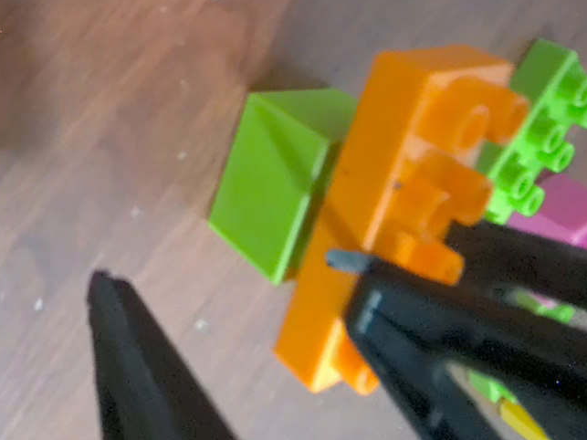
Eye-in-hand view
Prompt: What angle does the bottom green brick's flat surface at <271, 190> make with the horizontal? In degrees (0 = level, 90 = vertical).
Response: 85°.

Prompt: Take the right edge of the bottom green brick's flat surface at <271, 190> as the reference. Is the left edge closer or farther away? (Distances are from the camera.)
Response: Farther away.

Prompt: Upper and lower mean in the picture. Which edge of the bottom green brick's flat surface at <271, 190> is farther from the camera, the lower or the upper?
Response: Lower.

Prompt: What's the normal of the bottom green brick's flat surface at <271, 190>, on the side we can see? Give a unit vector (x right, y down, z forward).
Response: [-0.52, 0.23, -0.82]

